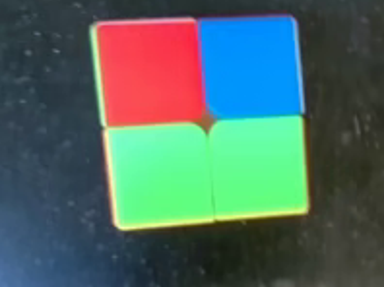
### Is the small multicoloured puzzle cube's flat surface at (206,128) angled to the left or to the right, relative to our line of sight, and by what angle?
To the right by 4°.

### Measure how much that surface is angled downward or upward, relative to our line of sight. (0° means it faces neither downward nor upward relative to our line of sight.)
Upward by 7°.

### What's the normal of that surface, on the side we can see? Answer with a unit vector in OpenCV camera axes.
(0.04, -0.10, -0.99)

